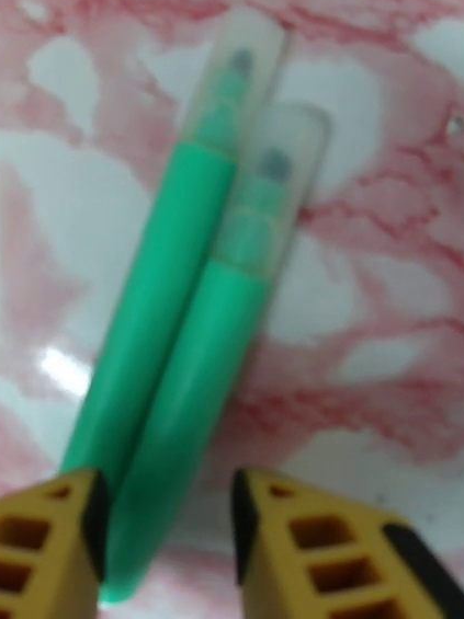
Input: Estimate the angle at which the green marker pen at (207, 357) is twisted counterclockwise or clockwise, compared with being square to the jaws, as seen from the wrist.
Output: 23 degrees clockwise
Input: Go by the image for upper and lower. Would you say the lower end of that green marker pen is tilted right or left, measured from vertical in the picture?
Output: left
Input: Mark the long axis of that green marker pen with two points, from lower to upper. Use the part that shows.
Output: (105, 600) and (296, 102)
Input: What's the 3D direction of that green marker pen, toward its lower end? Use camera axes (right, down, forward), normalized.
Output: [-0.35, 0.94, 0.02]
